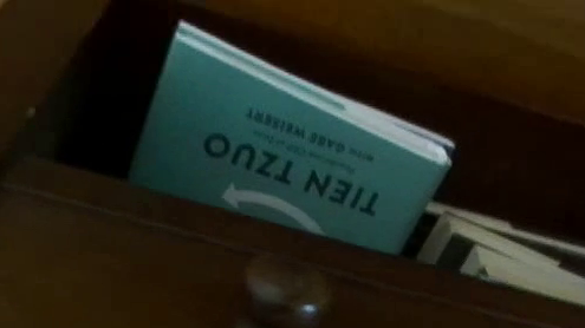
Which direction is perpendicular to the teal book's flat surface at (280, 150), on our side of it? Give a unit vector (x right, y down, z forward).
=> (-0.04, 0.33, -0.94)
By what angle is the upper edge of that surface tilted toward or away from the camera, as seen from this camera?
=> Toward the camera by 19°.
